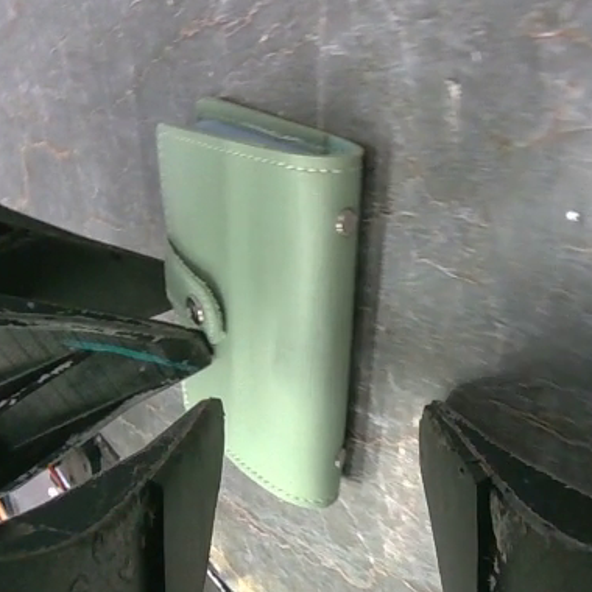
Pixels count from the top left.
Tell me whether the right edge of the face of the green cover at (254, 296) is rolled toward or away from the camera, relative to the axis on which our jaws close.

toward

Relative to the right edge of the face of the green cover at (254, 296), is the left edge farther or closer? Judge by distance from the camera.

farther

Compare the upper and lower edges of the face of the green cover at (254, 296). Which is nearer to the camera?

upper

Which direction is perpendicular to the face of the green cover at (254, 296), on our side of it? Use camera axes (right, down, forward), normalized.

x=-0.77, y=0.24, z=-0.59

